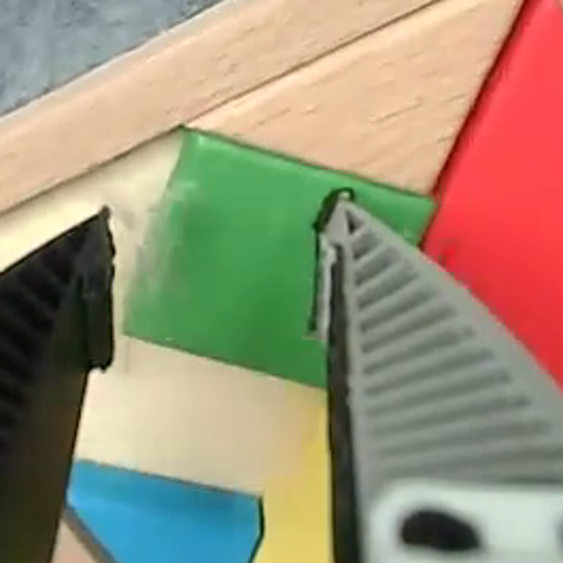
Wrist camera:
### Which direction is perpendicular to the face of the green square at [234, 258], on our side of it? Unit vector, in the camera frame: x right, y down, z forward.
(0.05, 0.56, -0.83)

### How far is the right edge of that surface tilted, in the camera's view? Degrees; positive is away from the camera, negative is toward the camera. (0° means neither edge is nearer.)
1

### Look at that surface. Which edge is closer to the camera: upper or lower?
The upper edge.

